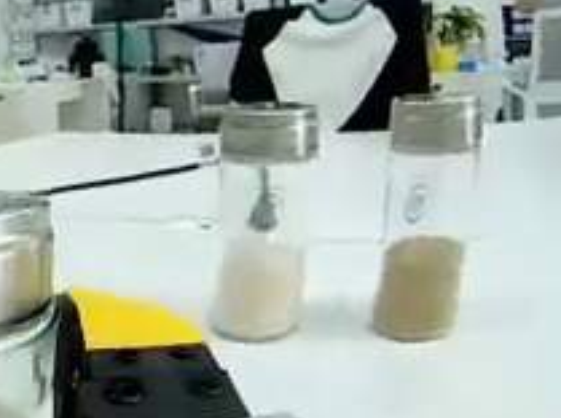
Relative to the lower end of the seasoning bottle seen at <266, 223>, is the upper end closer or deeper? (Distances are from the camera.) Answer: closer
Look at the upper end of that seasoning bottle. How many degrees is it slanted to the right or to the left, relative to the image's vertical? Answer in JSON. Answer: {"direction": "right", "degrees": 3}
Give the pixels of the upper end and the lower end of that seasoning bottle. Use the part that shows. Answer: <268, 103> and <254, 341>
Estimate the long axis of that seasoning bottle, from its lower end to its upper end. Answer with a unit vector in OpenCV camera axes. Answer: [0.02, -0.96, -0.27]
